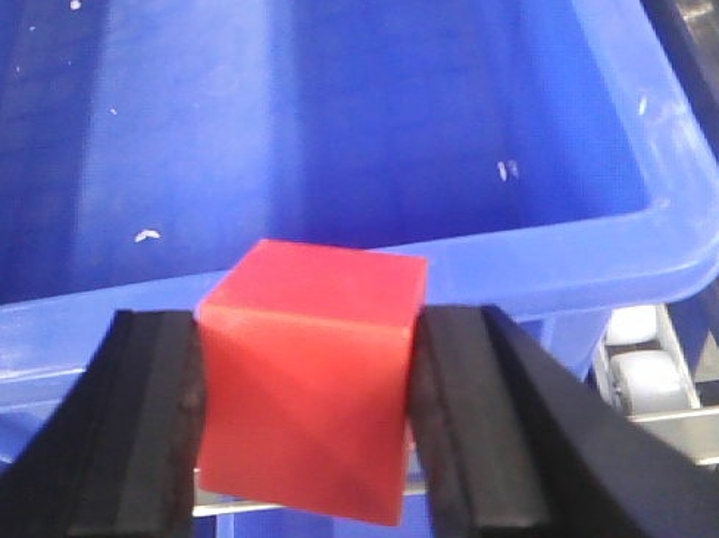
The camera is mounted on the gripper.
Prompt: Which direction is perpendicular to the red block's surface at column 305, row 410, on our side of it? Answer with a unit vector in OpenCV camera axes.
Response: (-0.11, 0.41, -0.90)

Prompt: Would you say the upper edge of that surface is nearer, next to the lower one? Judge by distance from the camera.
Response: yes

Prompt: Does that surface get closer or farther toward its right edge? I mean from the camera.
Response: closer

